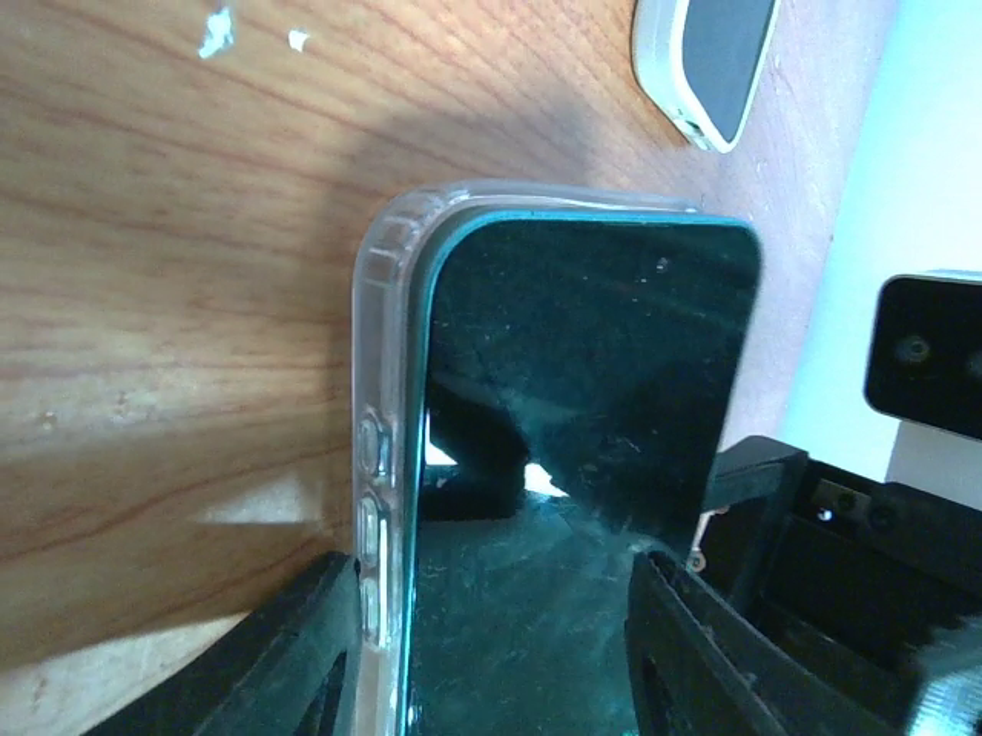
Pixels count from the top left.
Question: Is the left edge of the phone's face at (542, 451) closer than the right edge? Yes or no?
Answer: Yes.

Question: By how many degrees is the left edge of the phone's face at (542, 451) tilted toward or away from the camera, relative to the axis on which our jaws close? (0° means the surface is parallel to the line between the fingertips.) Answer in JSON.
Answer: {"direction": "toward", "degrees": 35}

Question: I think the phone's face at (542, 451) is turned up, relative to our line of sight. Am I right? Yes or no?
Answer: No.

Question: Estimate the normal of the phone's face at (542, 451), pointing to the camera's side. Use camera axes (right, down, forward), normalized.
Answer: (0.57, 0.28, -0.77)

